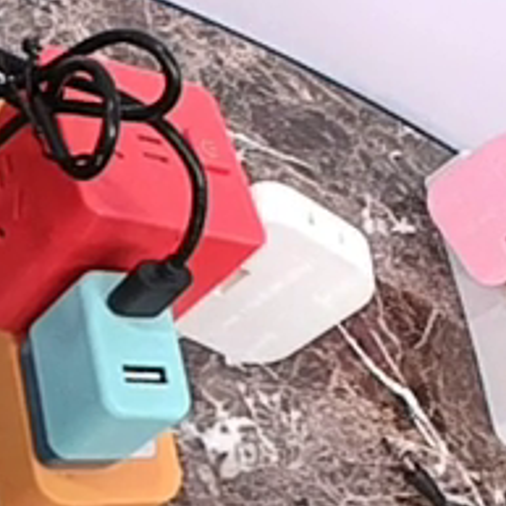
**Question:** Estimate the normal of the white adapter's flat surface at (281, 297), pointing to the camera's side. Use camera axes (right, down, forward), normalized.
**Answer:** [0.05, 0.76, -0.65]

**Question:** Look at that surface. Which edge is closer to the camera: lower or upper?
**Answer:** upper

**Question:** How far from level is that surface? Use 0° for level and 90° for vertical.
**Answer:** 88°

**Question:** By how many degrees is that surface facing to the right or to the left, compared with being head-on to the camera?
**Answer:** right by 6°

